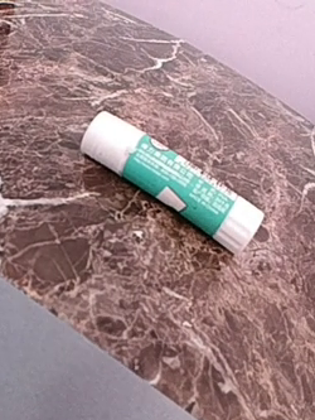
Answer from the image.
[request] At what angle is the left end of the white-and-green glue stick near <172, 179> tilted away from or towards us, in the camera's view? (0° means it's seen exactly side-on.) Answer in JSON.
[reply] {"direction": "away", "degrees": 5}
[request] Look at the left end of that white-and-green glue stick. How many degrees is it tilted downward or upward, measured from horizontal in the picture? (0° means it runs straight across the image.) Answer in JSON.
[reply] {"direction": "up", "degrees": 34}
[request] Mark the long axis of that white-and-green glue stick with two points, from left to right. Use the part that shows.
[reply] <88, 126> and <252, 238>
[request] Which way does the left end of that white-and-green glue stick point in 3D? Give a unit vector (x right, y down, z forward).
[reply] (-0.82, -0.56, 0.07)
